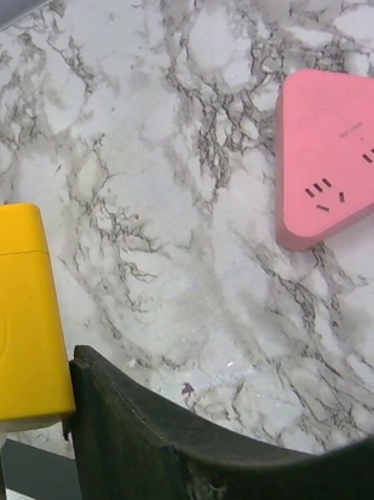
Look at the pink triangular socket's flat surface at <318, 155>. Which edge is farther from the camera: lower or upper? The upper edge
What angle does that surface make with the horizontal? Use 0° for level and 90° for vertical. 10 degrees
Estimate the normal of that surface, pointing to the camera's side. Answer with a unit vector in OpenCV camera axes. [-0.03, -0.32, -0.95]
